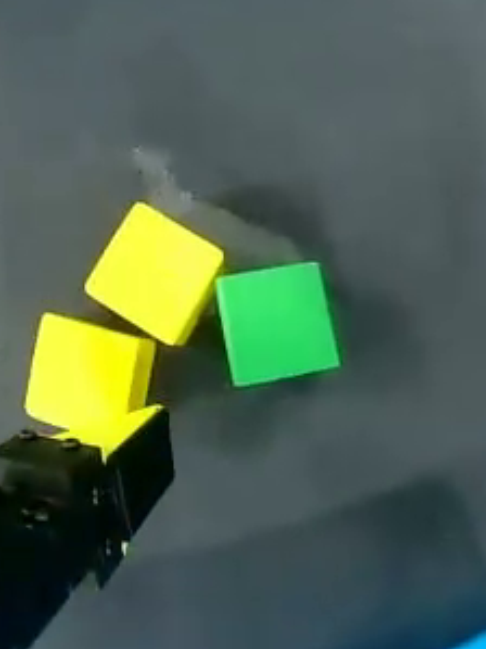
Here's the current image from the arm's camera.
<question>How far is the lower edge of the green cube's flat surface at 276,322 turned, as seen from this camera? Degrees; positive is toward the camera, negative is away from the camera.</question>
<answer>2</answer>
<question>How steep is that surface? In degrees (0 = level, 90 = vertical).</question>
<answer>1°</answer>
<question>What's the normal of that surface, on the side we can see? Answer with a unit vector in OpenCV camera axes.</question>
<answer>[-0.03, -0.03, -1.00]</answer>
